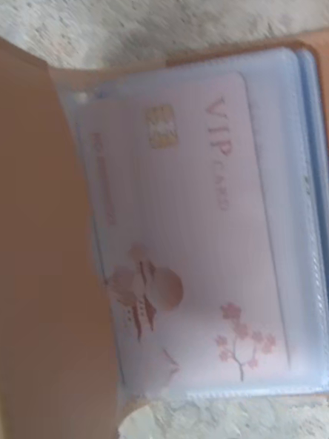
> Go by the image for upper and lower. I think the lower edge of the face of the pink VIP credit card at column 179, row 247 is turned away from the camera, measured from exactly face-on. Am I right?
Yep.
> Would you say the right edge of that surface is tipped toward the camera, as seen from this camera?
Yep.
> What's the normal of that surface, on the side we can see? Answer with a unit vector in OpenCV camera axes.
x=-0.40, y=0.14, z=-0.91
